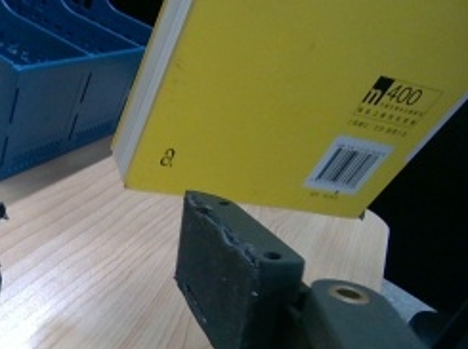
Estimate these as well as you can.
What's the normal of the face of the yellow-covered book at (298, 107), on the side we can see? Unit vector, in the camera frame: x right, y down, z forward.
x=0.39, y=0.51, z=-0.76
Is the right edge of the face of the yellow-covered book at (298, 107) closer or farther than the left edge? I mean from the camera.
Farther
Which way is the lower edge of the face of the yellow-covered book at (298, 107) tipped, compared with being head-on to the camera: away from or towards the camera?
Away from the camera
